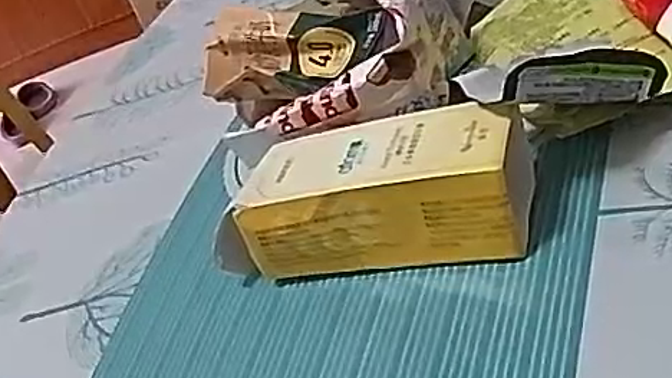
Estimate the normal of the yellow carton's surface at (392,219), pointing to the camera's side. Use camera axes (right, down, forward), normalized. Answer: x=-0.30, y=0.47, z=-0.83
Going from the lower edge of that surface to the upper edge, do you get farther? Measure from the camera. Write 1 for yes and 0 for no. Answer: 0
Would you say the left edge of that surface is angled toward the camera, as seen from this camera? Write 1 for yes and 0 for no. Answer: 0
